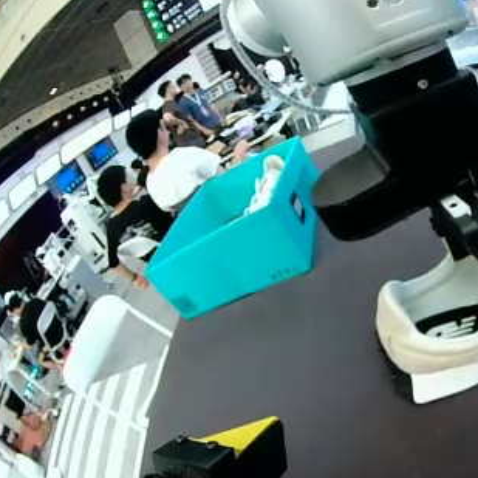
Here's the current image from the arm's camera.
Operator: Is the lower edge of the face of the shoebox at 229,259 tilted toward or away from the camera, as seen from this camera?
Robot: away
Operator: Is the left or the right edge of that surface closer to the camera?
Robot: right
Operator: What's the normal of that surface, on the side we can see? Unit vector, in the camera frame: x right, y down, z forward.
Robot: (-0.21, 0.58, -0.79)
